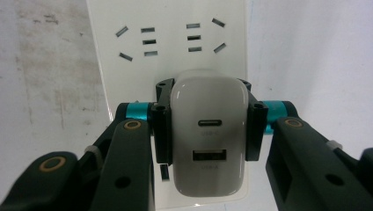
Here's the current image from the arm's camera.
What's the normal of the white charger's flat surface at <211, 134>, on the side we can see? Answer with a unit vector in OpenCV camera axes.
x=0.00, y=0.18, z=-0.98

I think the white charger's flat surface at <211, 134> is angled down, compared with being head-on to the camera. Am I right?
Yes.

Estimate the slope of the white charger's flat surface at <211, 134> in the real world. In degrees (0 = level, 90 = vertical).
4 deg.

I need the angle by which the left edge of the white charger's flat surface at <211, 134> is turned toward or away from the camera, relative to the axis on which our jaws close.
1 deg away.

